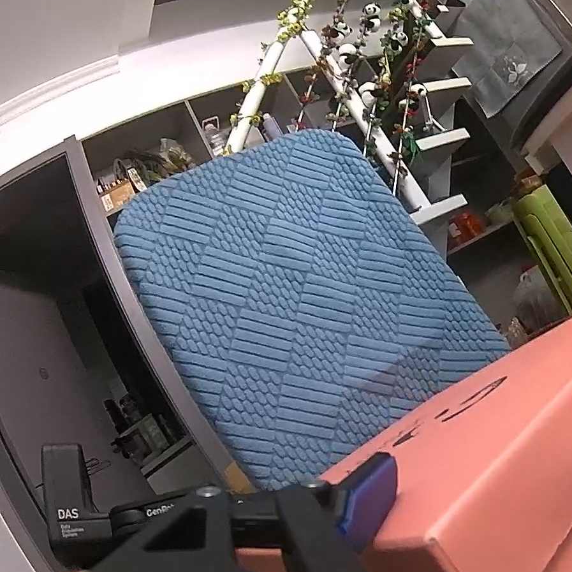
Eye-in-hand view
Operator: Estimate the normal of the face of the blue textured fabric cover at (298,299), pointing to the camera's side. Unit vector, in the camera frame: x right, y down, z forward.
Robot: x=0.17, y=-0.47, z=-0.87
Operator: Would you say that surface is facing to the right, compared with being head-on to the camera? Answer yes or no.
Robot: Yes
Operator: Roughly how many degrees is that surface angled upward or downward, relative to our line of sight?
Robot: Up by 27 degrees
